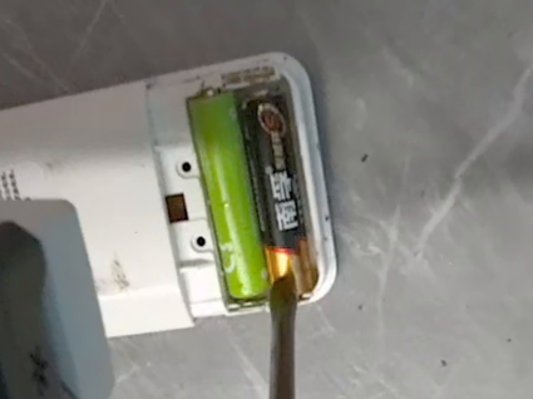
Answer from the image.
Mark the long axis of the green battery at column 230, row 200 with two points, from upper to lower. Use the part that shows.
column 208, row 92 and column 251, row 302
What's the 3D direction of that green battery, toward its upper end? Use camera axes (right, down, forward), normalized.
(-0.20, -0.97, -0.13)
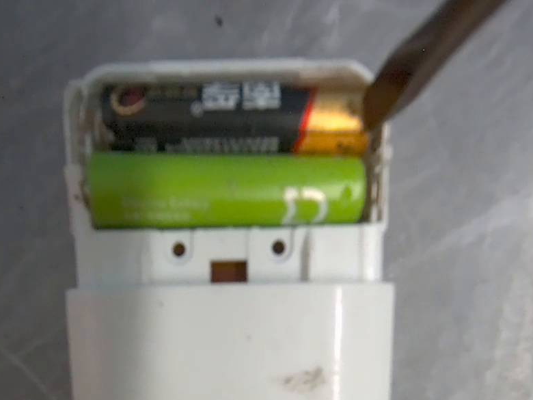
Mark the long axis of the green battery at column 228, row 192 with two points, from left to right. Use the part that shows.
column 87, row 194 and column 368, row 190
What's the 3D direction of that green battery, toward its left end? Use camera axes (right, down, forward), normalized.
(-1.00, 0.00, -0.09)
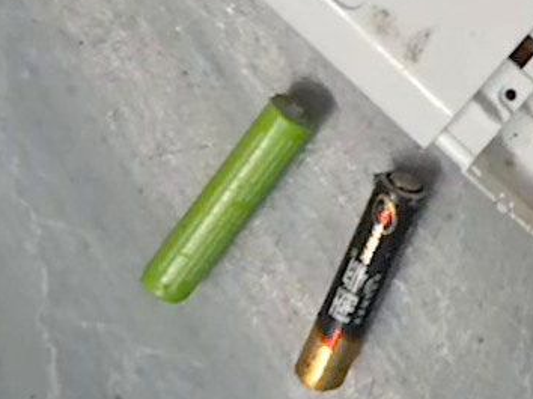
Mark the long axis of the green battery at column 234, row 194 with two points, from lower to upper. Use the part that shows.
column 155, row 295 and column 306, row 101
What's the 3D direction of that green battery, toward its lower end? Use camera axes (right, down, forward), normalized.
(-0.53, 0.70, 0.47)
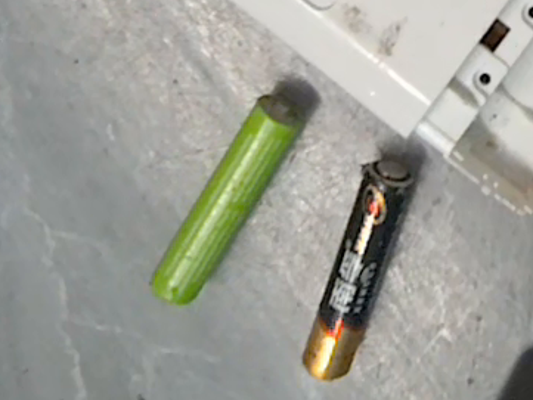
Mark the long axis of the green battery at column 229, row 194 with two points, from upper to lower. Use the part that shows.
column 289, row 98 and column 164, row 299
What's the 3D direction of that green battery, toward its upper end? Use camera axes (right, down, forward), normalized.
(0.45, -0.74, -0.49)
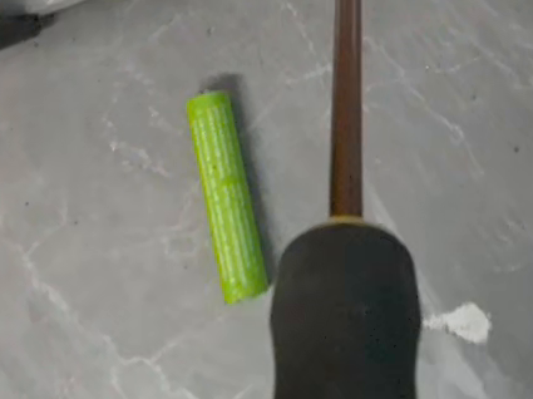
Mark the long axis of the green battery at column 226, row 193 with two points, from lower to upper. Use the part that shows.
column 247, row 299 and column 206, row 92
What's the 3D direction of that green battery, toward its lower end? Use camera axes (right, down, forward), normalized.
(0.23, 0.97, -0.06)
